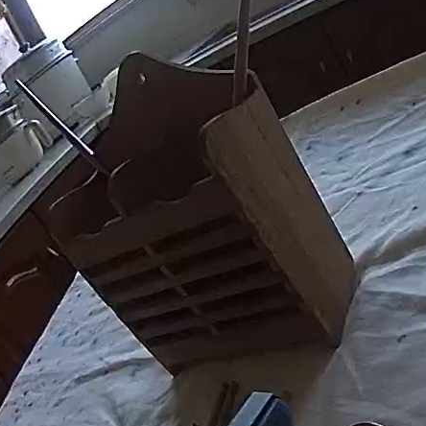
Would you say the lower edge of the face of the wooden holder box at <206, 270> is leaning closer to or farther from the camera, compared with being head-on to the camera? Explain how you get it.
Normal (right, down, forward): (-0.41, 0.58, -0.70)
Result: farther from the camera
